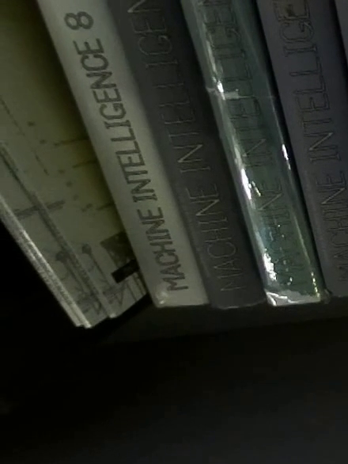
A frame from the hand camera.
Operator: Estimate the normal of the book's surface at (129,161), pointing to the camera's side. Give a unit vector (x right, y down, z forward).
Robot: x=-0.46, y=0.36, z=-0.81
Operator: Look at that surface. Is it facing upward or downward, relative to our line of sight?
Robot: downward
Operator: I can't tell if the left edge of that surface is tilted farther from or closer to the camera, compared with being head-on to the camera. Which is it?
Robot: farther from the camera
